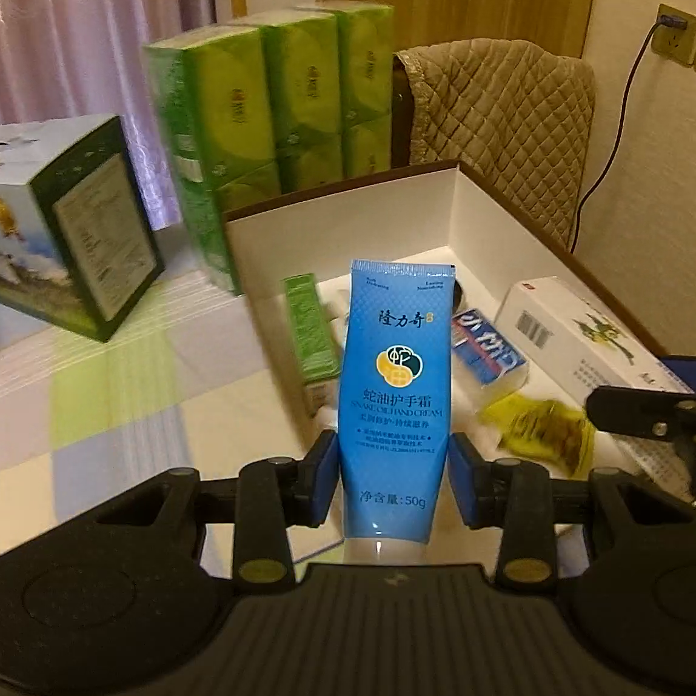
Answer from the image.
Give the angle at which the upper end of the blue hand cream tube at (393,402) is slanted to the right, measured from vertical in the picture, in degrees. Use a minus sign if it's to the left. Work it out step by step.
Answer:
Ends: upper (397,260); lower (389,543)
Result: 2
